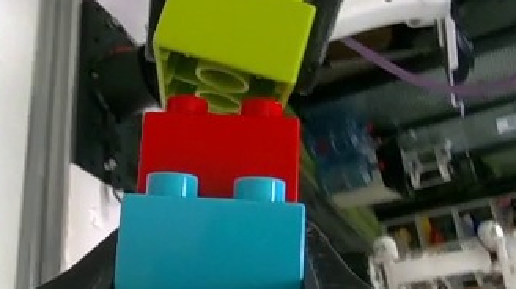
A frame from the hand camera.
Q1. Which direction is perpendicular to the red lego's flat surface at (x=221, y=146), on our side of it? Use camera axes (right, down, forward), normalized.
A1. [0.08, -0.26, -0.96]

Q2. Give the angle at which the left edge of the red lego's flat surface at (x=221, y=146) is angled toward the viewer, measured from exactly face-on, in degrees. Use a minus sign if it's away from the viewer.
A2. 1

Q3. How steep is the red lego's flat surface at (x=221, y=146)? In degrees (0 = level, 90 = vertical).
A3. 64°

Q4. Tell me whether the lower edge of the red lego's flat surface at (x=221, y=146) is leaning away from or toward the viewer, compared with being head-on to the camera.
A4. Toward

